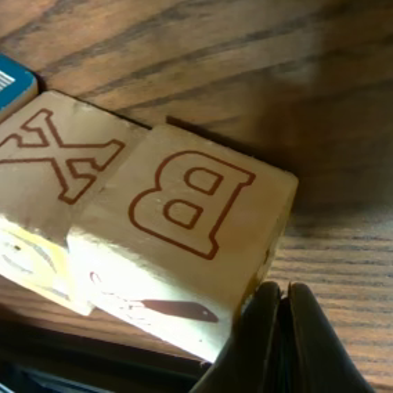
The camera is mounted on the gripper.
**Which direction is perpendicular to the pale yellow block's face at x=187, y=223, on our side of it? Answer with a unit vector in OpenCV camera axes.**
x=-0.01, y=-0.54, z=-0.84

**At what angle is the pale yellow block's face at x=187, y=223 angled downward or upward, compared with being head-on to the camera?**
29 degrees upward.

